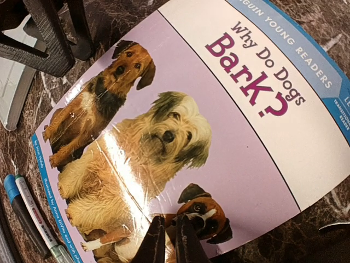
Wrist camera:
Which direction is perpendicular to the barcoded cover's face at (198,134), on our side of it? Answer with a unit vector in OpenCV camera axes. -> (-0.33, -0.12, -0.94)
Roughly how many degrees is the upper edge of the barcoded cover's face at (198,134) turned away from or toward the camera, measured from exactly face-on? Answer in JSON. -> {"direction": "away", "degrees": 6}
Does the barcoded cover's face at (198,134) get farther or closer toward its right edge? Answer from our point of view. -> closer
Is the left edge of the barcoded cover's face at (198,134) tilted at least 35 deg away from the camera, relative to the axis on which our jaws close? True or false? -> false
